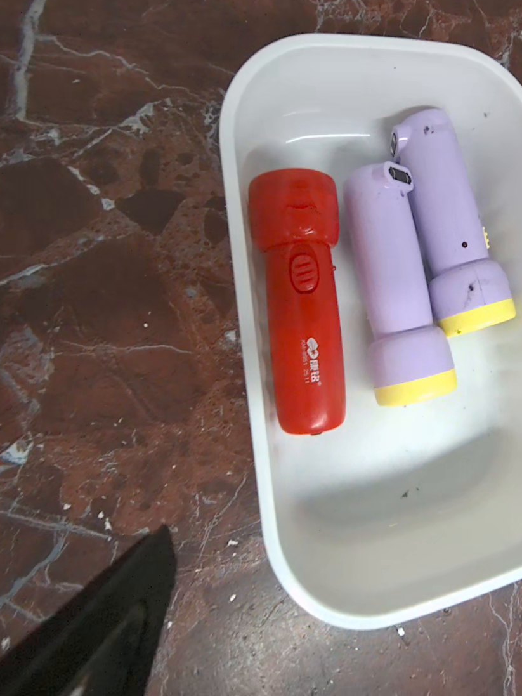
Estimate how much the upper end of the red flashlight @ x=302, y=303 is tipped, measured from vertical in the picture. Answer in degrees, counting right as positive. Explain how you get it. Ends: upper x=291, y=169; lower x=313, y=435
Result: -5
